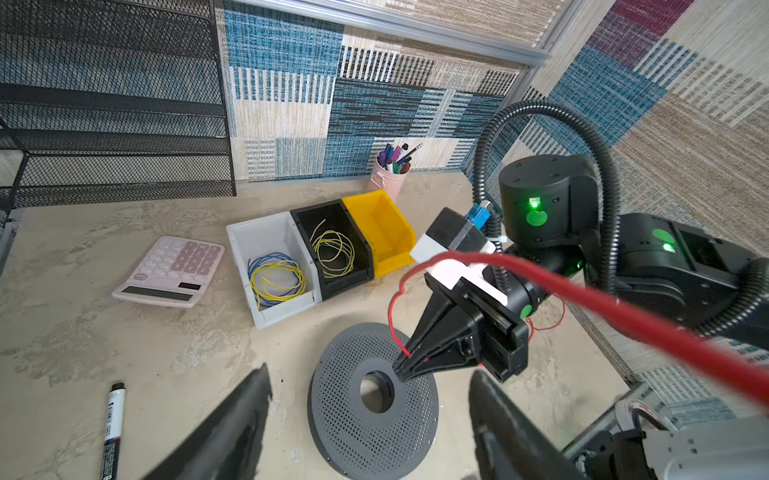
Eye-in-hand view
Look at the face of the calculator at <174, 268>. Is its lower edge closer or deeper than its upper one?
closer
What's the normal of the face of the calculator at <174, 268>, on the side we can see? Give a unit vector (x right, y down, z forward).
[0.29, -0.71, -0.64]
